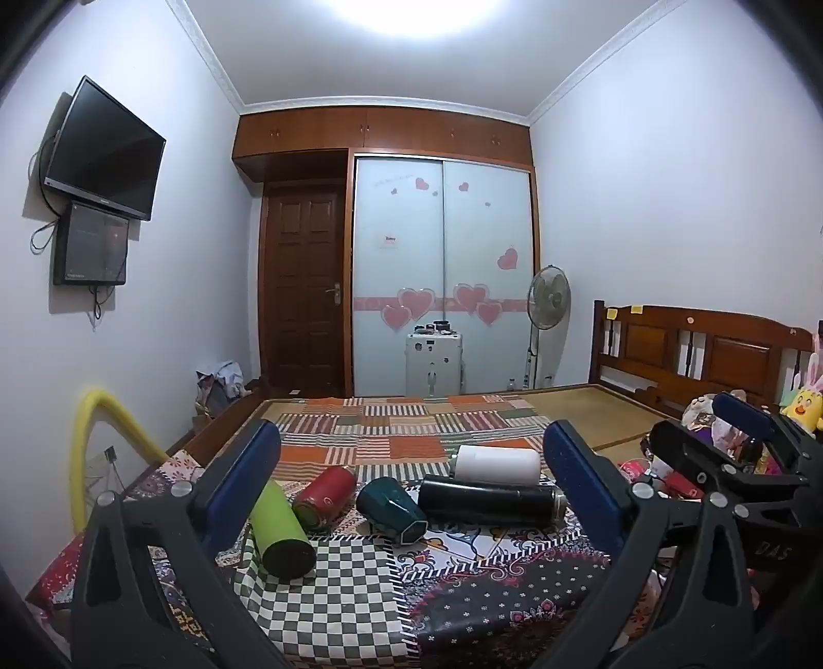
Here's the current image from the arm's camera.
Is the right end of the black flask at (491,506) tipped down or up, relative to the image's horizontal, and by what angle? down by 4°
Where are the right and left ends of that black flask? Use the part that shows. (566,508) and (417,497)
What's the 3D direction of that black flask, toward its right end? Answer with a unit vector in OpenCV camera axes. (0.95, 0.01, -0.32)
